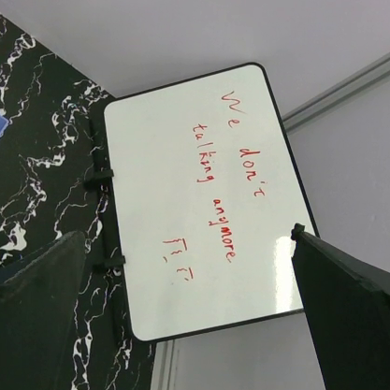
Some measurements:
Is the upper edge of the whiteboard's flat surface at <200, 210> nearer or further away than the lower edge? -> further away
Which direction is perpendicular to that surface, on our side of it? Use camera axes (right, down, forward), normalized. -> [-0.16, -0.31, -0.94]
